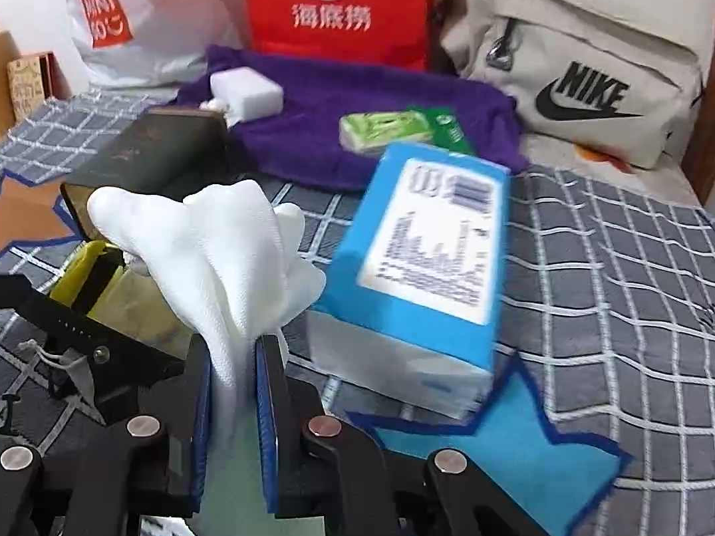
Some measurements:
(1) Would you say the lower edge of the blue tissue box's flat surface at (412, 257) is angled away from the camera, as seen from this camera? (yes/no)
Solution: No.
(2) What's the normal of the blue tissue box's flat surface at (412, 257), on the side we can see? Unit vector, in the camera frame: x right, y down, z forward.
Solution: (0.07, -0.66, -0.75)
